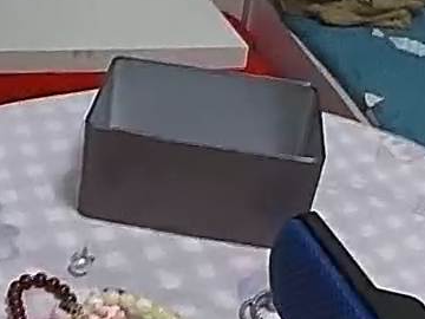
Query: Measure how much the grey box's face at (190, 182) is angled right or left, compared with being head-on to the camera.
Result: left by 7°
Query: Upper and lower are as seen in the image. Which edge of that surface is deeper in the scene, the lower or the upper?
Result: lower
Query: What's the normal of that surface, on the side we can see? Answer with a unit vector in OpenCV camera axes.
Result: [-0.08, 0.52, -0.85]
